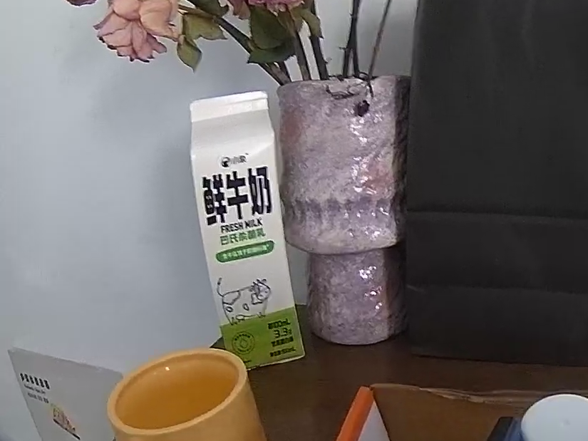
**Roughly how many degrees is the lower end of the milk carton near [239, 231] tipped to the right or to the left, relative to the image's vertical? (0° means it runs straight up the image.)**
8° to the right

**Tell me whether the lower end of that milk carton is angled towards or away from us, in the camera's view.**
away from us

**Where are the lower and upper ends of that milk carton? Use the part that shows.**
[265, 366] and [228, 95]

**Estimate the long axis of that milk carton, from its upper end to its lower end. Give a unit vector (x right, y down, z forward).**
(0.13, 0.98, 0.18)

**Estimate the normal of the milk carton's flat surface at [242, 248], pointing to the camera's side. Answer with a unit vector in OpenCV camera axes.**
(0.16, 0.18, -0.97)

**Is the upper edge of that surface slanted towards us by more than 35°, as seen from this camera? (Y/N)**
N

